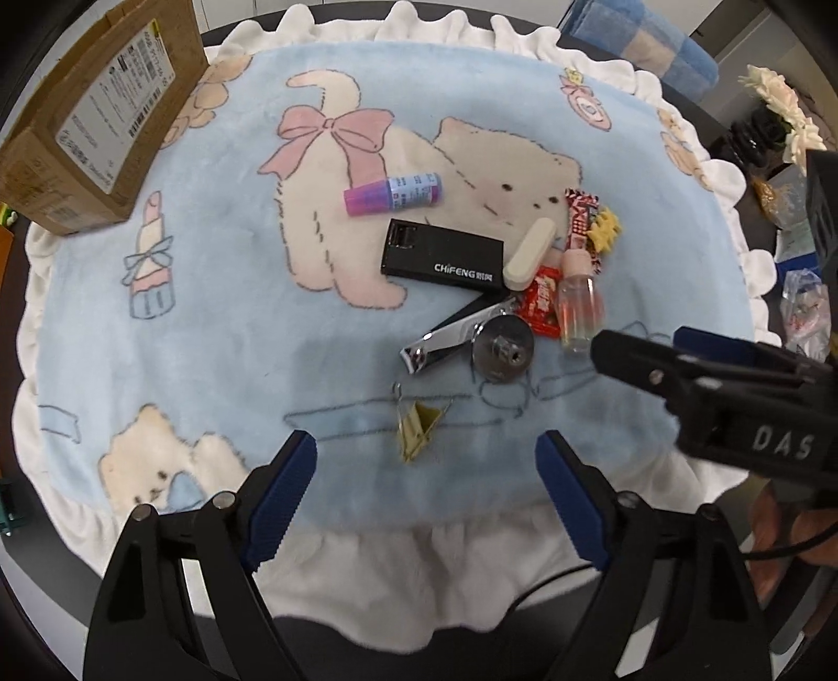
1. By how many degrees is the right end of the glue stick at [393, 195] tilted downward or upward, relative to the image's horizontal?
Upward by 10°.
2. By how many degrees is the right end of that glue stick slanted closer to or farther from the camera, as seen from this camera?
Farther from the camera by 4°.
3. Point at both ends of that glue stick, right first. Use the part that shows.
[442, 188] and [345, 205]
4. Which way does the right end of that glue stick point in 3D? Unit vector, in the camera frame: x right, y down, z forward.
x=0.98, y=-0.21, z=0.06
